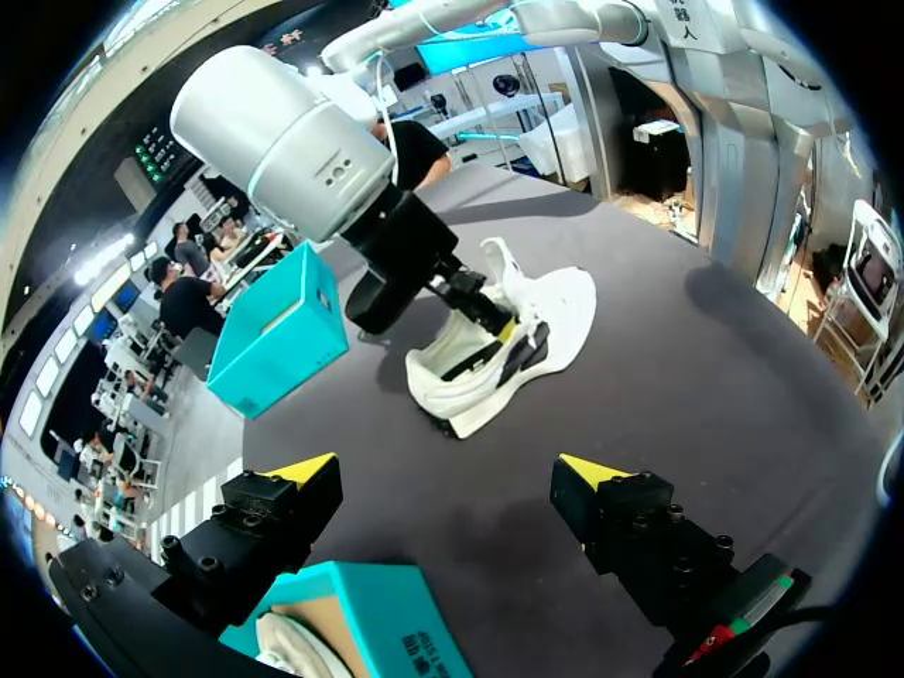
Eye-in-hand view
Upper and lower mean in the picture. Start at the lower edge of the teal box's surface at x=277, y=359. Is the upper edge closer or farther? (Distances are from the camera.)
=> closer
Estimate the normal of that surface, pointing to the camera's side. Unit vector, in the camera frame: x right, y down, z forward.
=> x=0.42, y=0.59, z=-0.69
